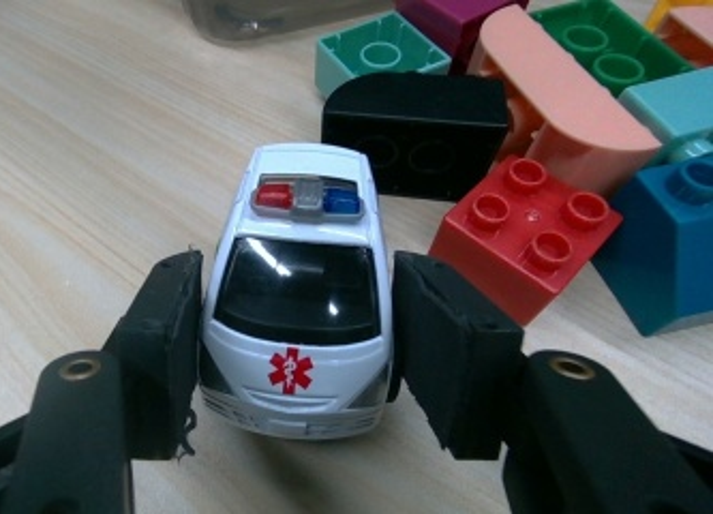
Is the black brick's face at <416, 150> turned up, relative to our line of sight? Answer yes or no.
No.
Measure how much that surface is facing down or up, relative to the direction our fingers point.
Down by 43 degrees.
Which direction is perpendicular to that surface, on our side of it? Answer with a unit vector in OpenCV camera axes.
[-0.09, 0.86, -0.50]
